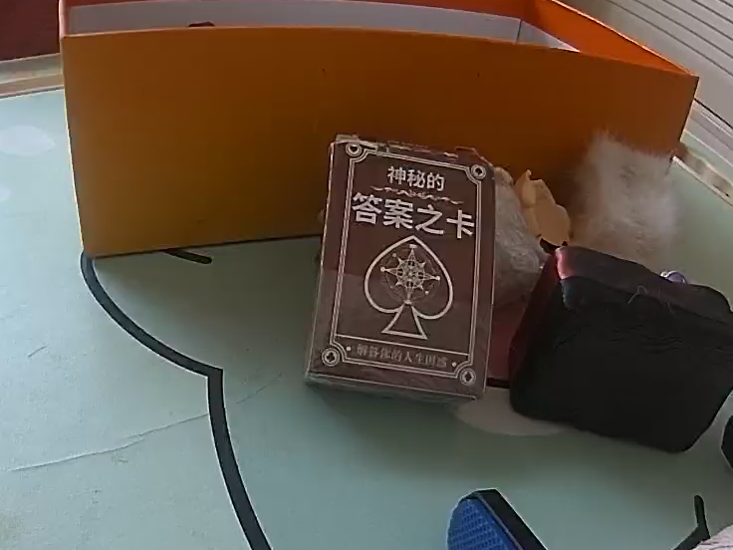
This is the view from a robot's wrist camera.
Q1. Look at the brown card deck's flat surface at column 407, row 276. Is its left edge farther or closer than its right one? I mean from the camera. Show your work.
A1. Normal (right, down, forward): (0.14, -0.27, -0.95)
Result: closer

